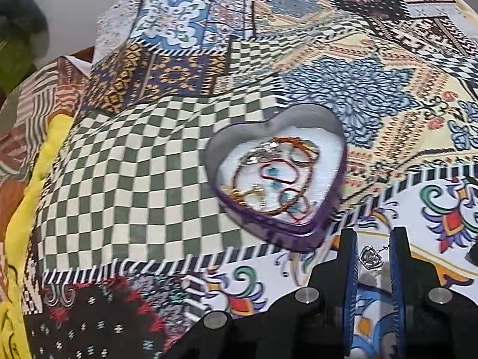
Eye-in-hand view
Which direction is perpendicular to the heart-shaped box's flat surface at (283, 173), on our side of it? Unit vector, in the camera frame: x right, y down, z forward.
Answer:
(-0.33, -0.62, -0.71)
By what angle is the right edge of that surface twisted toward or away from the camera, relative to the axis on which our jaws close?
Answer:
0 degrees
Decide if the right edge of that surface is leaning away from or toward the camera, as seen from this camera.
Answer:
Toward the camera
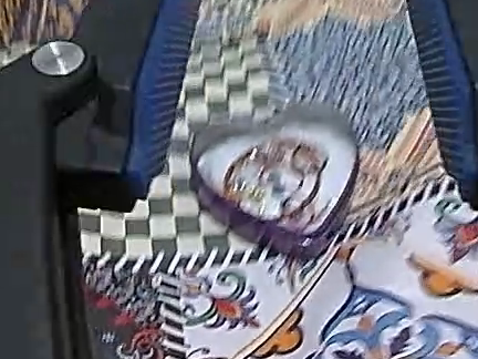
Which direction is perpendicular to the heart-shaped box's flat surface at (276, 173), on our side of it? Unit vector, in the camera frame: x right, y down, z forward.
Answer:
(-0.07, -0.60, -0.79)
